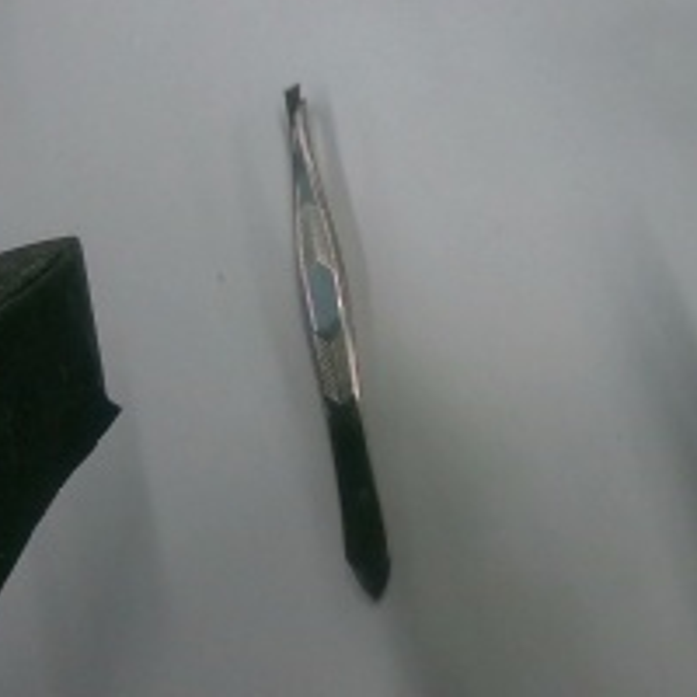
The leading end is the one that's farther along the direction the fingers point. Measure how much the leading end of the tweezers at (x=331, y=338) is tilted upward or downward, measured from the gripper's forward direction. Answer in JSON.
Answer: {"direction": "up", "degrees": 53}
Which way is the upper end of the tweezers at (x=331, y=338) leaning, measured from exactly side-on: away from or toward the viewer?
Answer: Away.
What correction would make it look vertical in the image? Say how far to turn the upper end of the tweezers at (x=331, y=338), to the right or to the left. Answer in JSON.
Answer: {"turn": "right", "degrees": 10}
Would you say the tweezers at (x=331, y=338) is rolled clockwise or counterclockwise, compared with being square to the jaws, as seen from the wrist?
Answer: CCW.
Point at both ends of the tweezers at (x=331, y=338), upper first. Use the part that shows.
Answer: (x=288, y=89) and (x=377, y=597)
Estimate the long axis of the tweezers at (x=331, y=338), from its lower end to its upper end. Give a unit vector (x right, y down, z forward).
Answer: (-0.18, -0.95, 0.26)
